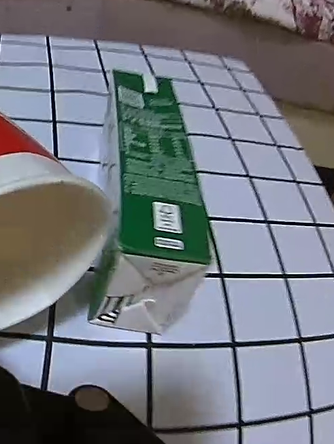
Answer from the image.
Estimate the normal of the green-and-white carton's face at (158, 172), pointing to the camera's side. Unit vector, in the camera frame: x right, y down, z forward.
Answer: [0.32, -0.67, -0.67]
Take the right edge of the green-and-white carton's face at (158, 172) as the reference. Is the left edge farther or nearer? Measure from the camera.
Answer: Nearer.
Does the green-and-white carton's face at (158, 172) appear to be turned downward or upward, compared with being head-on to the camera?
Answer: Upward.
